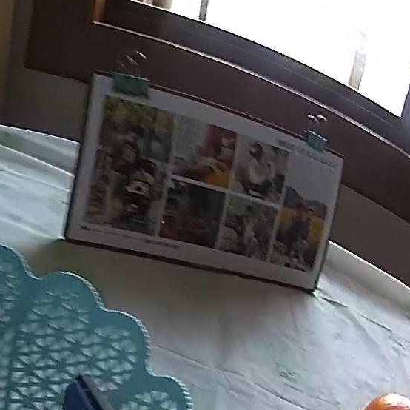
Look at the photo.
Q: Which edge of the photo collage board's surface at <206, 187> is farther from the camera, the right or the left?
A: Right
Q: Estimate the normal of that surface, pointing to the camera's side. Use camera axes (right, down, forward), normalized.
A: [0.45, 0.15, -0.88]
